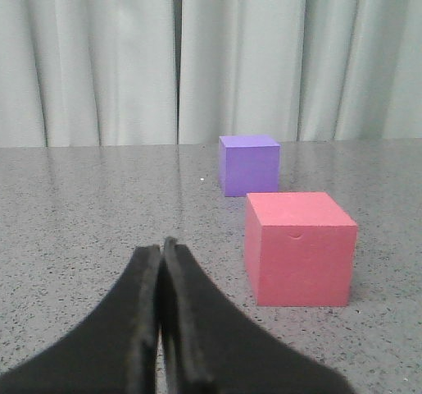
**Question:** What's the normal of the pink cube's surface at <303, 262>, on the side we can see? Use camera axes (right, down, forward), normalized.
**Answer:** x=0.06, y=0.40, z=-0.92

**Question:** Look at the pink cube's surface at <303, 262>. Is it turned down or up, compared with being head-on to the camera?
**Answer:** down

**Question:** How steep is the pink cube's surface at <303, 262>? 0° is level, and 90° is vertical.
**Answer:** 88 degrees

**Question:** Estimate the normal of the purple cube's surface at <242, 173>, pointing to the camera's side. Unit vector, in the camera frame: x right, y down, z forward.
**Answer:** x=-0.03, y=0.39, z=-0.92

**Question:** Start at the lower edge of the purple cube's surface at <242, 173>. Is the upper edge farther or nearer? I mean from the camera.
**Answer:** nearer

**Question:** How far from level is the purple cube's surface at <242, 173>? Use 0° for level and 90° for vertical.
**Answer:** 89 degrees

